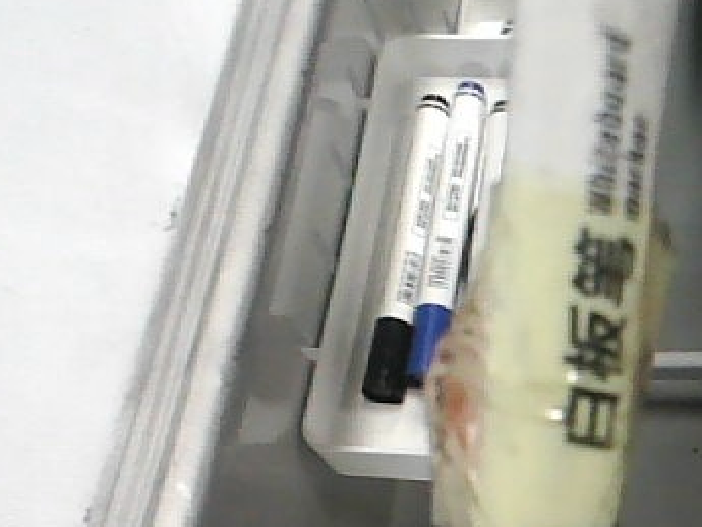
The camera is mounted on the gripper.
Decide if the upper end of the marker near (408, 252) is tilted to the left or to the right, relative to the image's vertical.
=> Right.
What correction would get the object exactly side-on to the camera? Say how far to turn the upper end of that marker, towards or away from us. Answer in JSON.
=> {"turn": "towards", "degrees": 32}
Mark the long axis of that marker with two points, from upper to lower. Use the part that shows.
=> (436, 94) and (381, 402)
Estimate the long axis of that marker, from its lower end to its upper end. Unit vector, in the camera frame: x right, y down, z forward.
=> [0.19, -0.85, 0.50]
